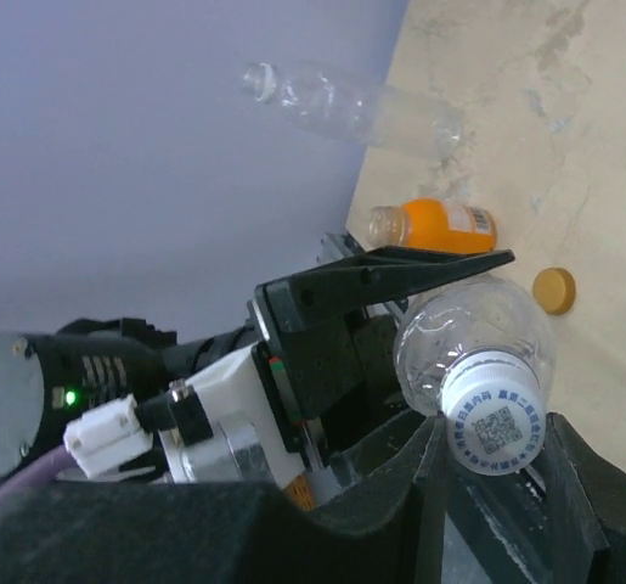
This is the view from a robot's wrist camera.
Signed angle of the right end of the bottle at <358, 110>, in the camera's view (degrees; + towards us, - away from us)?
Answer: -24
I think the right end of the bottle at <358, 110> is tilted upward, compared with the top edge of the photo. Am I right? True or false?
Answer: False
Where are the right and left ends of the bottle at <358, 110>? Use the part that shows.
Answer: <460, 138> and <243, 78>
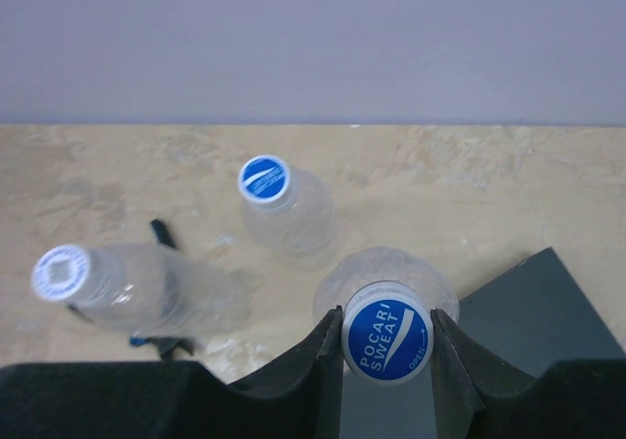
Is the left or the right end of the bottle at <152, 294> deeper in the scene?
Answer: The right end
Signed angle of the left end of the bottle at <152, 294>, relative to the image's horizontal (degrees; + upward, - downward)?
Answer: 13
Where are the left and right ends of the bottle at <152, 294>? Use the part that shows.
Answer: <34, 268> and <247, 315>
